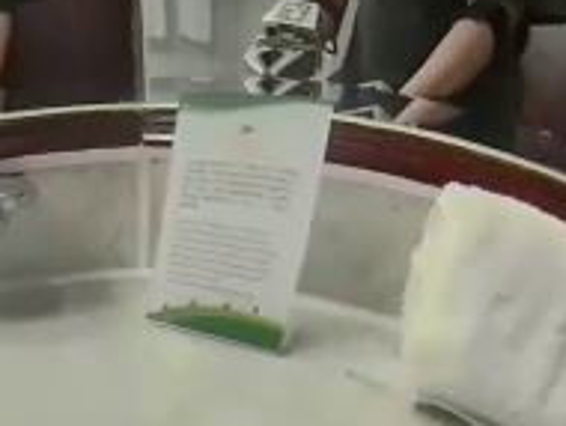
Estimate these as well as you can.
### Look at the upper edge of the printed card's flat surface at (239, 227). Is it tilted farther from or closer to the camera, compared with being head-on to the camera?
Farther

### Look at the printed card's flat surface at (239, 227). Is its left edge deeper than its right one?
Yes

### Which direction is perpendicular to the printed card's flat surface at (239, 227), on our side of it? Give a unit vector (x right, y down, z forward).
[-0.19, -0.19, -0.96]

